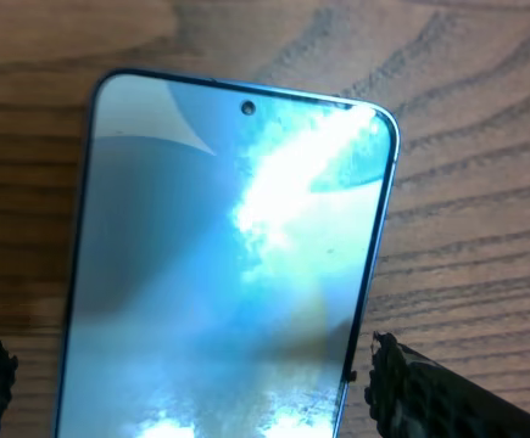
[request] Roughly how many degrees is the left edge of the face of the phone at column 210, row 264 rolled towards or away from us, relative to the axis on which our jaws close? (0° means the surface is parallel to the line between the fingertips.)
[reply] 1 degree towards us
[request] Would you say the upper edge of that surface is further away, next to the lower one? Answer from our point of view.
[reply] Nope
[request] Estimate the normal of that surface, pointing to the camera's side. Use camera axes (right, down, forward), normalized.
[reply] (0.19, 0.14, -0.97)
